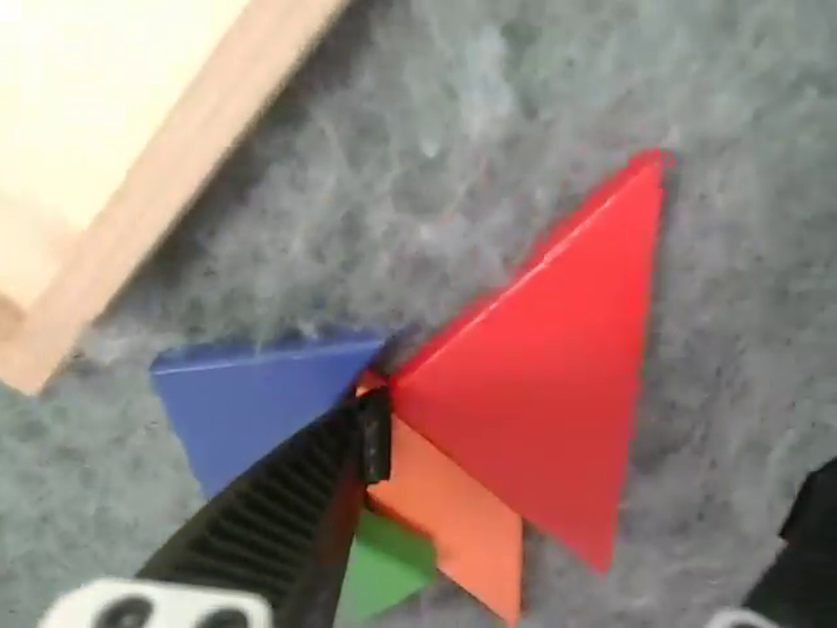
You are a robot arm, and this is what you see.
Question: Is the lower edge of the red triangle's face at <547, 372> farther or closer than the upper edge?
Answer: farther

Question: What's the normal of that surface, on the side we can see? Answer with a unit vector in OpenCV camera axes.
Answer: (-0.04, 0.43, -0.90)

